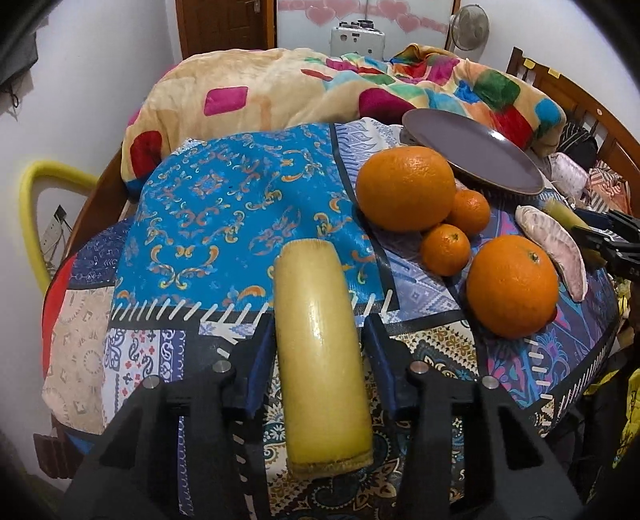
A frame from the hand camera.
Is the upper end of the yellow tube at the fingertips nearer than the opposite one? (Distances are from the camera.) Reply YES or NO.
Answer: NO
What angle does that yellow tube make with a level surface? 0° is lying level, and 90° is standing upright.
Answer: 1 degree.
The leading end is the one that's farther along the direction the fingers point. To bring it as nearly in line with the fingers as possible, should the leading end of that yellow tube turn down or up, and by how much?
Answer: Turn it down by 39 degrees.
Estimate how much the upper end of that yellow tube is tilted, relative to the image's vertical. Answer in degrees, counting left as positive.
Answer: 6
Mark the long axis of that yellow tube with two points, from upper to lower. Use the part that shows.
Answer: column 308, row 239 and column 333, row 476
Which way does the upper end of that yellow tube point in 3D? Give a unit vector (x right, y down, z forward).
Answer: x=-0.09, y=-0.82, z=0.57
